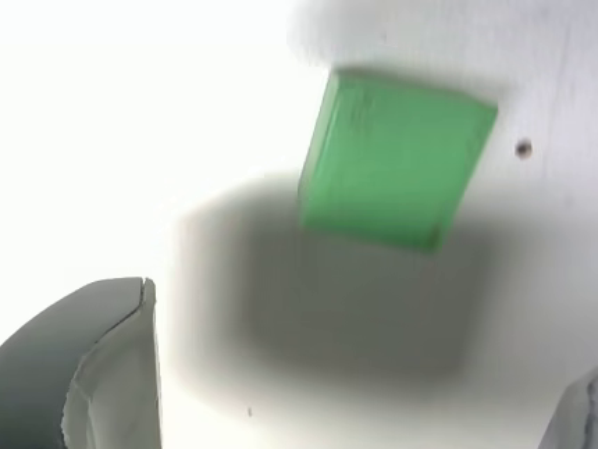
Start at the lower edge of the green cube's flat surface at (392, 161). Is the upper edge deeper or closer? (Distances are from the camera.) Closer.
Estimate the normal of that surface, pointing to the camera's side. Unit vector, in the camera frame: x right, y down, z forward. (0.04, 0.27, -0.96)
